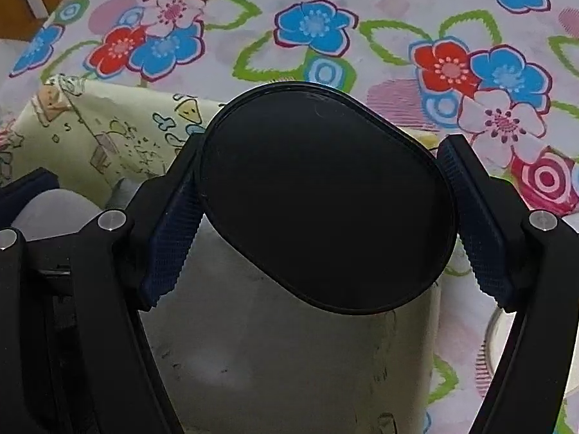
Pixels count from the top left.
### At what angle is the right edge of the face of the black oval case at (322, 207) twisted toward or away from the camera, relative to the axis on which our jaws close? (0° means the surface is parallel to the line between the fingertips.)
2 degrees away from the camera

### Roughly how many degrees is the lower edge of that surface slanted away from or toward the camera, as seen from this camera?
10 degrees toward the camera

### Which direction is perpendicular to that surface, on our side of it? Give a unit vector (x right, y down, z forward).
[-0.04, -0.15, -0.99]

